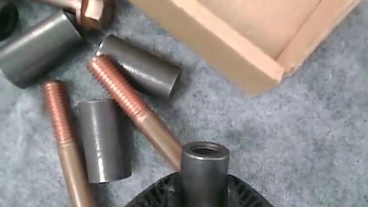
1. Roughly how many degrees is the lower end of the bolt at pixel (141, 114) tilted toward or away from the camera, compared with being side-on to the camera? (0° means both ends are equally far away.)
4° toward.
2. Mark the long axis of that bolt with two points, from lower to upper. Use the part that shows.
(184, 165) and (93, 57)
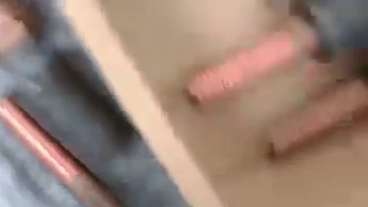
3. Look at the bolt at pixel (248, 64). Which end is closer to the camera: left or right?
Left.
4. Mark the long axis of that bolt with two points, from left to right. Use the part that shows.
(188, 96) and (315, 30)
